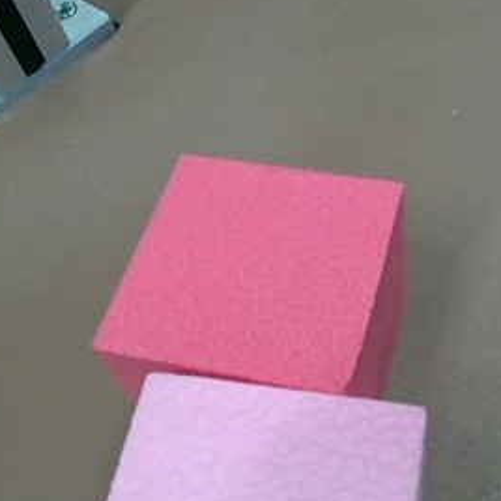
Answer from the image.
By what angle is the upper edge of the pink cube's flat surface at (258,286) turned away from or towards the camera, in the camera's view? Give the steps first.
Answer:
Normal (right, down, forward): [-0.20, -0.56, -0.80]
Result: 32 degrees away
